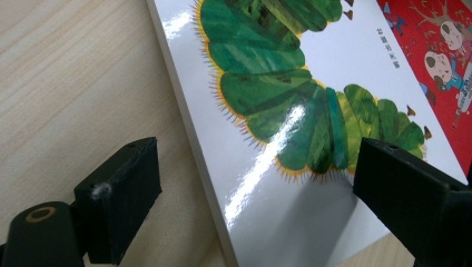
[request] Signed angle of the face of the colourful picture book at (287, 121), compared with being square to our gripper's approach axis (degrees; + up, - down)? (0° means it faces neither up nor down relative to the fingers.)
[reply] 32
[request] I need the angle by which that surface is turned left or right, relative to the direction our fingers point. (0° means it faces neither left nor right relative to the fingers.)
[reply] Right by 20°
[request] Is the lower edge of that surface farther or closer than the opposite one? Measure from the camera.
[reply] Closer
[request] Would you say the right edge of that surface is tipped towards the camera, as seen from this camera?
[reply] No
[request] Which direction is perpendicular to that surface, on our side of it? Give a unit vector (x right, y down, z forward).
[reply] [0.29, -0.24, -0.93]
